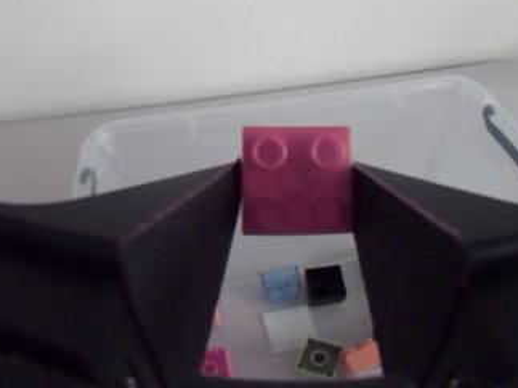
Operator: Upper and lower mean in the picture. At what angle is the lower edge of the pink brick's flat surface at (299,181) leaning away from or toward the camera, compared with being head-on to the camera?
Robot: Away from the camera by 8°.
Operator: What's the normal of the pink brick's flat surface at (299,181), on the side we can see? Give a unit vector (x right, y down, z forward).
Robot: x=-0.07, y=0.18, z=-0.98
